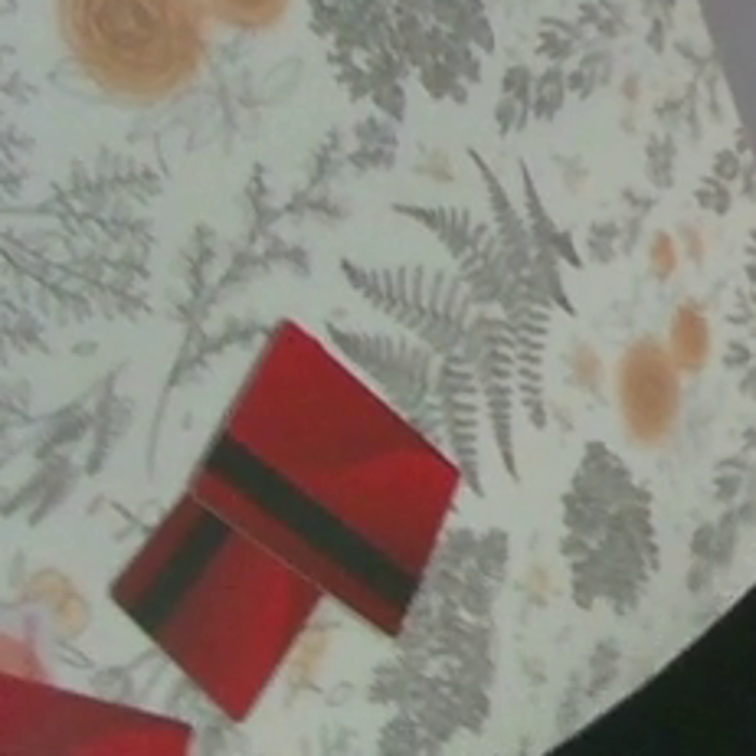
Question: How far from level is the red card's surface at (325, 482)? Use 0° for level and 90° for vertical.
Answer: 0 degrees

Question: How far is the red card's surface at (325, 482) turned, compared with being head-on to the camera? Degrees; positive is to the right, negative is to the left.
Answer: 49

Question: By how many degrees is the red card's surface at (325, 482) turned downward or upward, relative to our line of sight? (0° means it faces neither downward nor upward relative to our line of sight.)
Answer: 8 degrees upward

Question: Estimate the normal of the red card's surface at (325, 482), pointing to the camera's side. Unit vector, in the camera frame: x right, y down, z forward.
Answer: [0.77, -0.12, -0.63]

